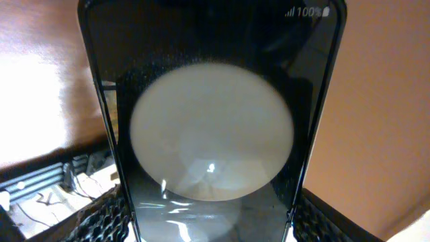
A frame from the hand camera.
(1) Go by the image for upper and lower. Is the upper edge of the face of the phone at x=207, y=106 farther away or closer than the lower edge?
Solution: Closer.
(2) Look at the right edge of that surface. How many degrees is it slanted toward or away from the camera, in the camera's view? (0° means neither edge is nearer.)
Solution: Toward the camera by 4 deg.
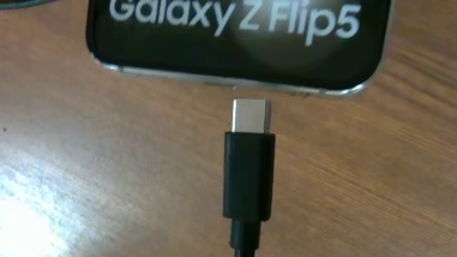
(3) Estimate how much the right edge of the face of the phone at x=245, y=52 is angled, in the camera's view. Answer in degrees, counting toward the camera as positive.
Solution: 12
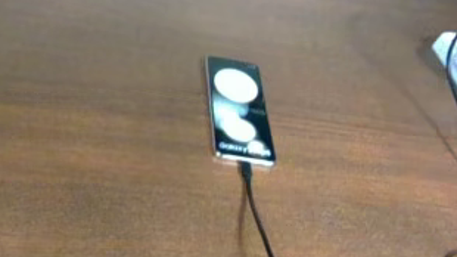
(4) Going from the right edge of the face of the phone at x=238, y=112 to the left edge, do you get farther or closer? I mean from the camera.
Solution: Closer.
